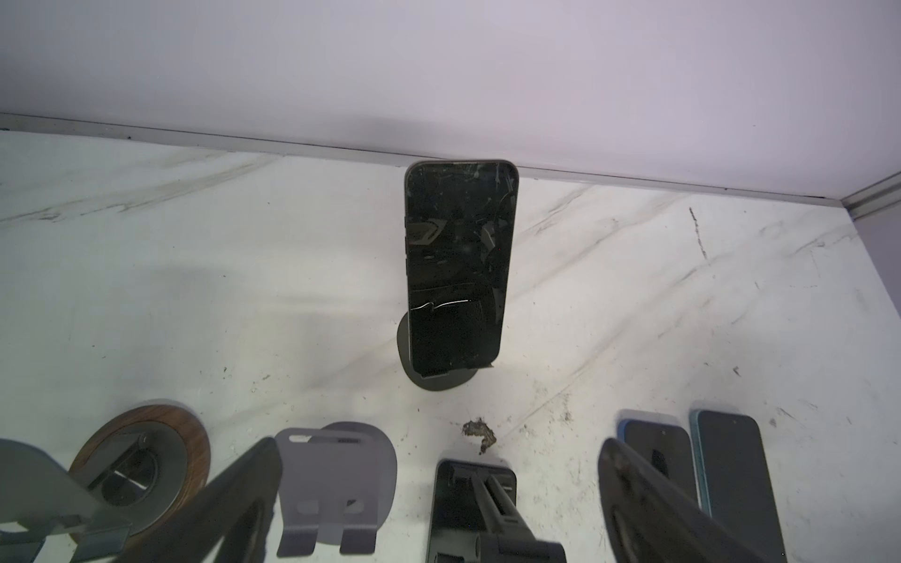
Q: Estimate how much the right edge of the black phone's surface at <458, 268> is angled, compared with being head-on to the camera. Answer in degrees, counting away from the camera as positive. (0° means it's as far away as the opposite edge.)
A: 17
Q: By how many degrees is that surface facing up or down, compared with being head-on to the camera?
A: 25 degrees down
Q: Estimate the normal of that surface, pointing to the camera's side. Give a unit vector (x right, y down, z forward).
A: x=0.25, y=0.44, z=-0.86
